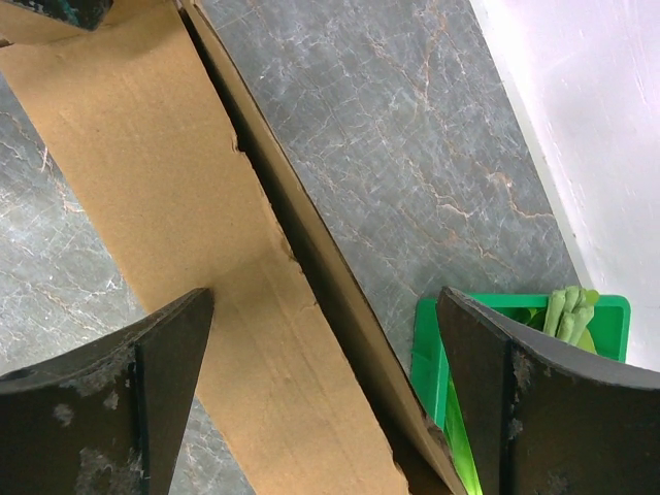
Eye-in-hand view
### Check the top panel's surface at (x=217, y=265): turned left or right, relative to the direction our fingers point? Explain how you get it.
Normal (right, down, forward): (0.13, 0.17, -0.98)
Fingers: (-0.02, -0.77, 0.64)
Result: right

